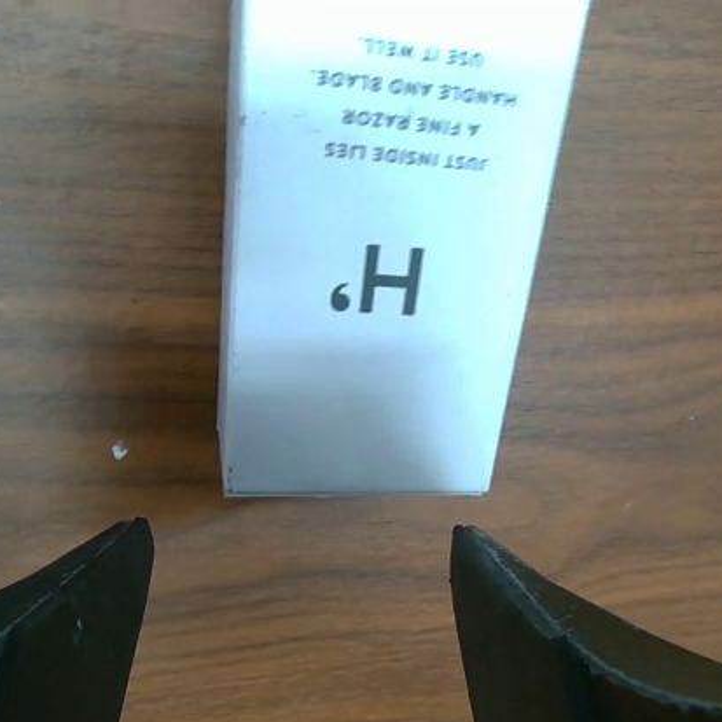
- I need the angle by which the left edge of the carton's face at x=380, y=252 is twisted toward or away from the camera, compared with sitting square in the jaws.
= Toward the camera by 8°.
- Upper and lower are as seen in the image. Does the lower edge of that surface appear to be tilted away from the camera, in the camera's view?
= Yes.
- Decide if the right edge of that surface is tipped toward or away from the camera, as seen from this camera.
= Away from the camera.
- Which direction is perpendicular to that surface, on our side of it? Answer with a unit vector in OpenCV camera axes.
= [0.18, 0.34, -0.92]
